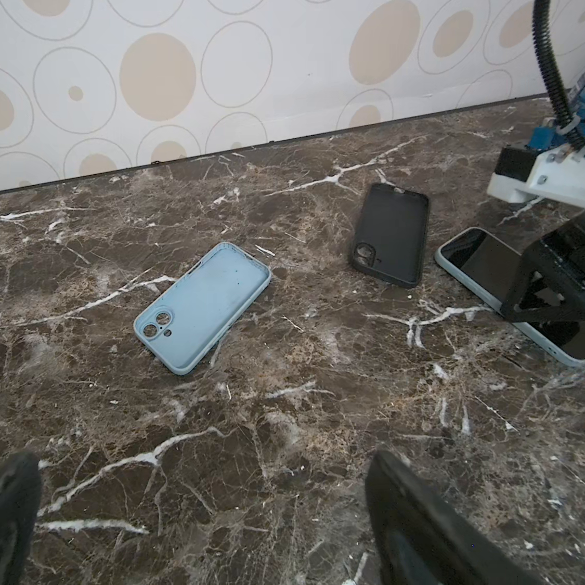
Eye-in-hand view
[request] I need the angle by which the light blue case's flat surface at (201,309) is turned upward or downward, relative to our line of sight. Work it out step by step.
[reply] Normal (right, down, forward): [0.16, -0.58, -0.80]
Result: up by 33 degrees
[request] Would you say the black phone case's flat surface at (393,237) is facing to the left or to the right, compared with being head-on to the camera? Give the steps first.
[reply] Normal (right, down, forward): [0.15, -0.58, -0.80]
Result: right
